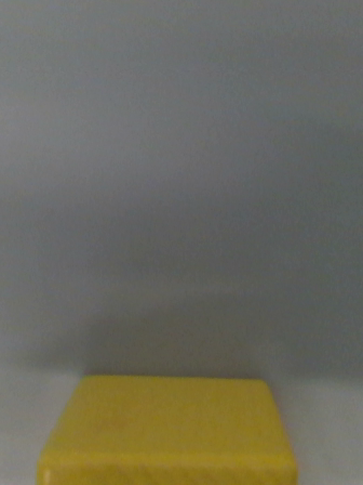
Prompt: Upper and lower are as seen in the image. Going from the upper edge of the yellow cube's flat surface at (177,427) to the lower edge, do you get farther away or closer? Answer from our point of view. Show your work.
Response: Normal (right, down, forward): x=0.04, y=-0.99, z=-0.12
Result: closer

